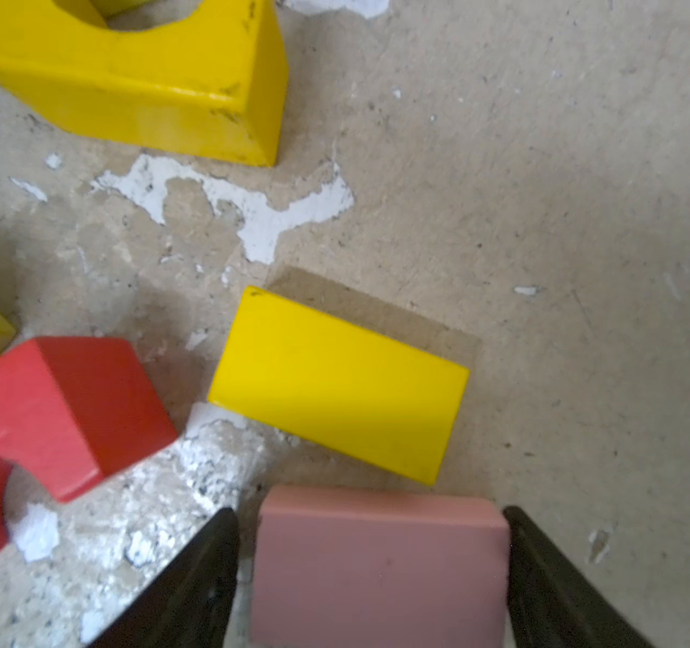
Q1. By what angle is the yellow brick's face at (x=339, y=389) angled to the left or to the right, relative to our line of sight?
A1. Left by 2 degrees

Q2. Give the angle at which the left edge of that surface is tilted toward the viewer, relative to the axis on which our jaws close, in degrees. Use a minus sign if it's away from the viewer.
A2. 2

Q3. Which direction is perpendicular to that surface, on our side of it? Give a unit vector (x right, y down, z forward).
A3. x=-0.02, y=-0.01, z=-1.00

